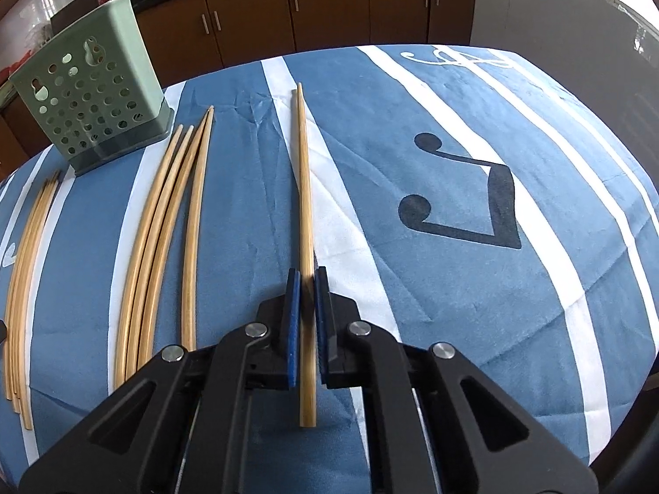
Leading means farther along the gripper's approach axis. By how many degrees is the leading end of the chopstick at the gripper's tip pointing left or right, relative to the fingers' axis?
2 degrees left
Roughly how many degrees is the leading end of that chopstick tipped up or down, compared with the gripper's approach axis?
37 degrees up
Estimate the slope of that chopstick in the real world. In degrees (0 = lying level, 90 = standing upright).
1 degree
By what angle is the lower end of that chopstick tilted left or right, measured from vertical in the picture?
2 degrees right
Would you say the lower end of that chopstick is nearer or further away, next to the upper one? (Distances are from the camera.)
nearer
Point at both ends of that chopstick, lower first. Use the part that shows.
(x=312, y=427) and (x=301, y=83)
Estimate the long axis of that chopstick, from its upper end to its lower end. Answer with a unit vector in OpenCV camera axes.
(0.07, 0.86, -0.50)
